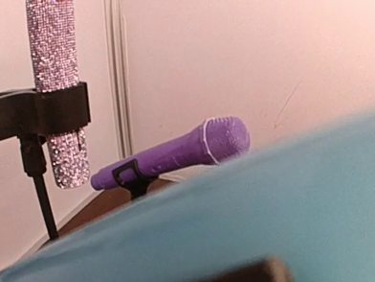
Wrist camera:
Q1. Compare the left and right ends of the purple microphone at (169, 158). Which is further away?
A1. left

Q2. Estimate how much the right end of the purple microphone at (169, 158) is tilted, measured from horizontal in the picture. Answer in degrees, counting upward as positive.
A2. 21

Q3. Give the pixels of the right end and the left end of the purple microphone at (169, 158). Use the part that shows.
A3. (247, 130) and (93, 189)

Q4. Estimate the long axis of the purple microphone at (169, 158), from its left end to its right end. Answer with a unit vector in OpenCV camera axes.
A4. [0.74, -0.30, -0.60]

